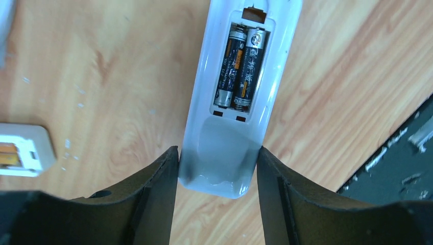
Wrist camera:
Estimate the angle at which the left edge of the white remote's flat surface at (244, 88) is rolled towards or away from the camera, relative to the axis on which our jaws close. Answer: 1 degree away from the camera.
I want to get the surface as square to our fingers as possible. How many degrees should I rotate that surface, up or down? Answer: Turn it 36 degrees down.
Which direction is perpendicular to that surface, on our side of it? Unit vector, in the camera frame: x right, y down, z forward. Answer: [-0.03, 0.25, -0.97]
